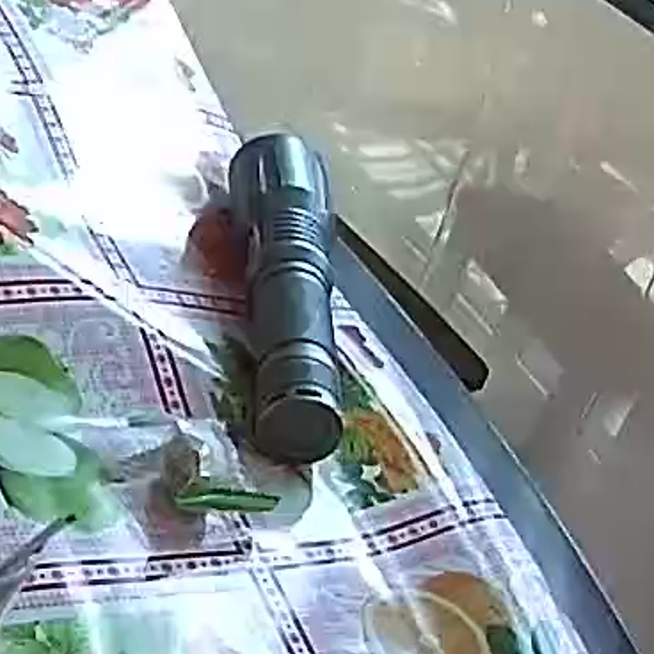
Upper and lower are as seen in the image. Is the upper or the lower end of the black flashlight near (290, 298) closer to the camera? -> lower
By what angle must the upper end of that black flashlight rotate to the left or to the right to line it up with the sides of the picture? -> turn it right by 5°
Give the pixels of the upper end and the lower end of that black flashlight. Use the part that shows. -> (271, 132) and (297, 464)
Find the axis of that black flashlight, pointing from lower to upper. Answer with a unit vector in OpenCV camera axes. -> x=-0.06, y=-0.71, z=0.70
